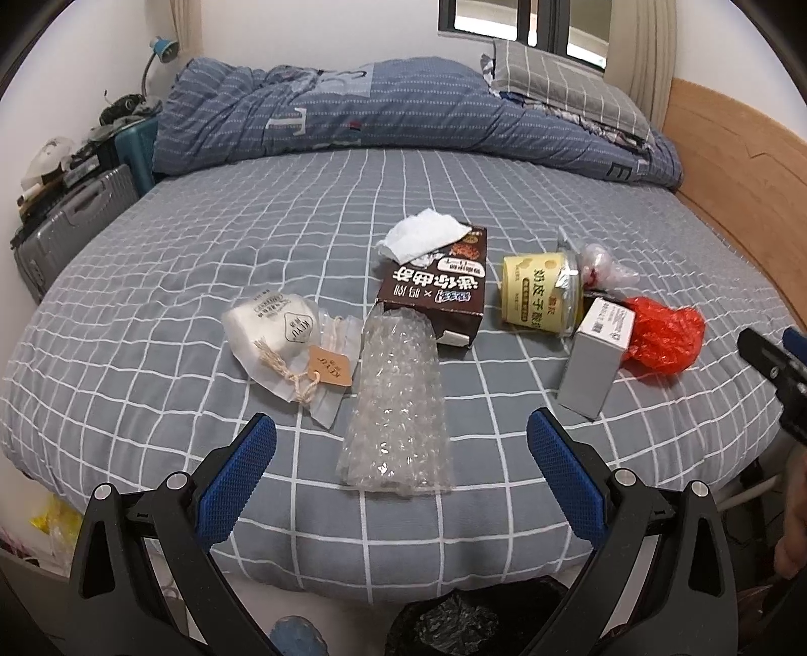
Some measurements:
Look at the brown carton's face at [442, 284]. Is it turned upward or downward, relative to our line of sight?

up

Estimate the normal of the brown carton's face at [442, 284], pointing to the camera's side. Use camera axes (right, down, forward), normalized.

(-0.02, -0.65, -0.76)

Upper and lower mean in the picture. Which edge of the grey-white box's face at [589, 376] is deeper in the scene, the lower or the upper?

lower

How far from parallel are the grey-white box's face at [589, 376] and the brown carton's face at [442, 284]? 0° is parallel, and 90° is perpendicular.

79°

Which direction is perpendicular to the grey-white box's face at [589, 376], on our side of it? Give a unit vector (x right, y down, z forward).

(-0.67, 0.43, -0.61)

